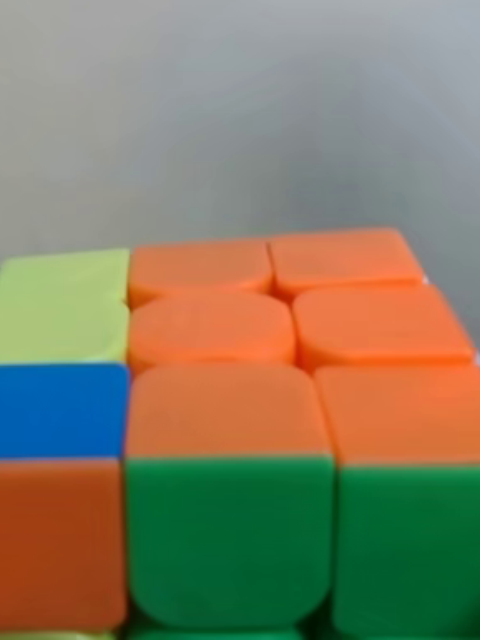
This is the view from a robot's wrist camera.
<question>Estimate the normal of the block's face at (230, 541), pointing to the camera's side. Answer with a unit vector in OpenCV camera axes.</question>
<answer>[0.04, 0.41, -0.91]</answer>
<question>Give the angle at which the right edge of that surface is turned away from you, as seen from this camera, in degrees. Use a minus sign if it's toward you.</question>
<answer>2</answer>
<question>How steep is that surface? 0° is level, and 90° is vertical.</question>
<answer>36°</answer>
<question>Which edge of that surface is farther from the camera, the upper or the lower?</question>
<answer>the lower edge</answer>
